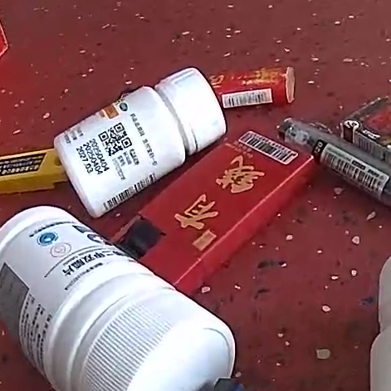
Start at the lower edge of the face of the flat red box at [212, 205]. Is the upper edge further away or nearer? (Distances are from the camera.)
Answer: further away
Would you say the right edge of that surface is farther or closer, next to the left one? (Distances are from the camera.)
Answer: closer
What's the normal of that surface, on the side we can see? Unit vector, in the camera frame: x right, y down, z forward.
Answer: (-0.28, -0.68, -0.68)
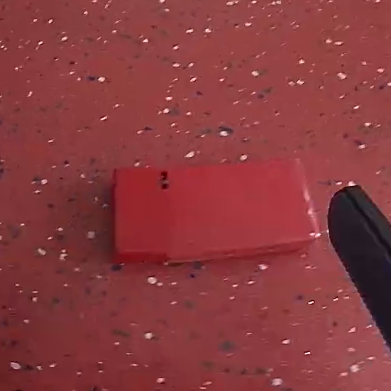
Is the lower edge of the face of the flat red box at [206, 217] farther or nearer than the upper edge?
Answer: nearer
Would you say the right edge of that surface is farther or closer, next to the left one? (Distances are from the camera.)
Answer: farther
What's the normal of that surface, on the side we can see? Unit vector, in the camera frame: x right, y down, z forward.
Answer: (0.11, -0.44, -0.89)
